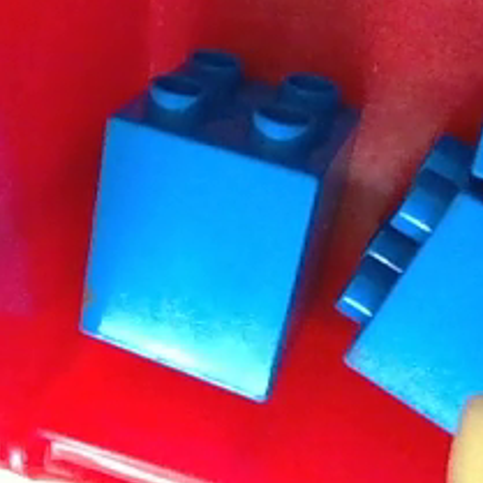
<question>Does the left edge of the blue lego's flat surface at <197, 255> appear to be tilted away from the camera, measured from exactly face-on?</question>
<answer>yes</answer>
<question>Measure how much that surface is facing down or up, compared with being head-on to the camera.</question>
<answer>26° down</answer>
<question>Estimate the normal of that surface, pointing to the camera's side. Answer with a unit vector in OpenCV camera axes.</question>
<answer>x=-0.30, y=0.40, z=-0.87</answer>
